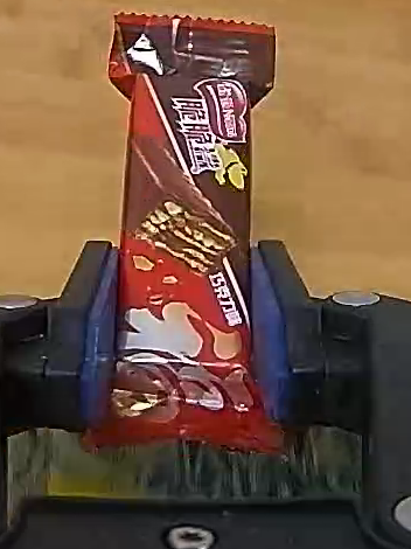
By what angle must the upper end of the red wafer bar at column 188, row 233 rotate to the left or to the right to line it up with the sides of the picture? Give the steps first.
Ends: upper column 192, row 14; lower column 185, row 451
Result: turn it left by 1°

